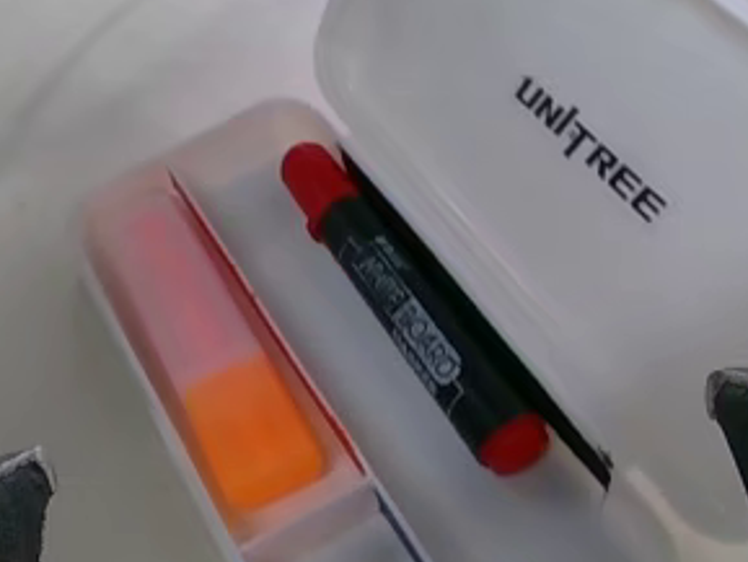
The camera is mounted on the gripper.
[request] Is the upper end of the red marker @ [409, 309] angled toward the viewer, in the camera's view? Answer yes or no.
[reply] no
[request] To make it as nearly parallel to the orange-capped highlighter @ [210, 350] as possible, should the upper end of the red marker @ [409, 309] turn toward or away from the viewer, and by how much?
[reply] turn it away from the viewer by 3°
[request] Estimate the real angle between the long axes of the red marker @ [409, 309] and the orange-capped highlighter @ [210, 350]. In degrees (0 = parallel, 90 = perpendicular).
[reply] 3°
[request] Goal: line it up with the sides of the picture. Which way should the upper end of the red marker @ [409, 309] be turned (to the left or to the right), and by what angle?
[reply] turn it right by 36°
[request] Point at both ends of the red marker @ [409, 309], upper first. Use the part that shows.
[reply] [292, 149] and [526, 469]
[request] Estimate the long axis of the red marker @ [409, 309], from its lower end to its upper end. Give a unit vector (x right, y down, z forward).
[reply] [-0.48, -0.66, 0.59]
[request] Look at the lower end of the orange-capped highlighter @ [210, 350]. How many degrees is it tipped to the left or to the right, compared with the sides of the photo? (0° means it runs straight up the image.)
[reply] right by 27°
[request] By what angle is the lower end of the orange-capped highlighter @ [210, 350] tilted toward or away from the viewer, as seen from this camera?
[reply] toward by 41°
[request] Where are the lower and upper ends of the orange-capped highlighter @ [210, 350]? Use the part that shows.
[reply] [285, 495] and [133, 202]
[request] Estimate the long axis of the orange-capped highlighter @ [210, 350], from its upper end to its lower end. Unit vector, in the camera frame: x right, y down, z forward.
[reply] [0.45, 0.64, -0.62]
